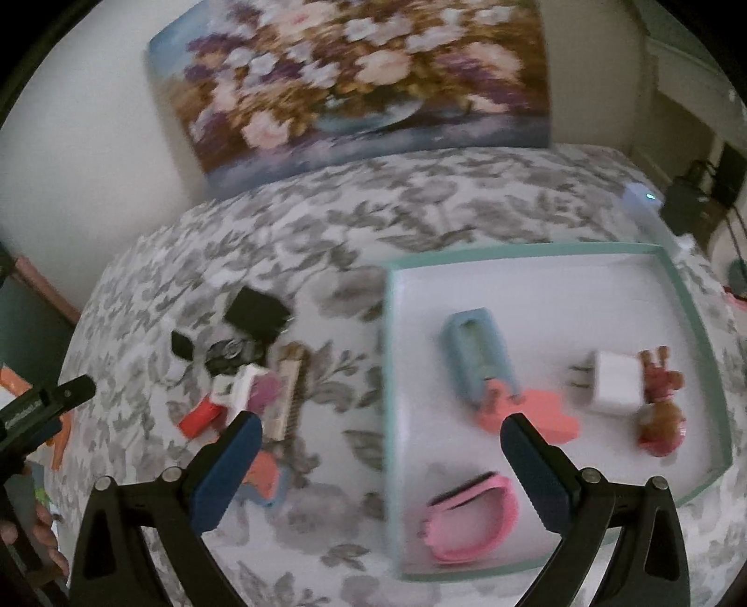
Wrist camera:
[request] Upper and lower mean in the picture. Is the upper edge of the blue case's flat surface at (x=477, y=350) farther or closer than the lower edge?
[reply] farther
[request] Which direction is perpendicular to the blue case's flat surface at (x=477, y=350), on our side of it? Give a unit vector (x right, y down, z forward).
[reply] [-0.17, -0.59, -0.79]
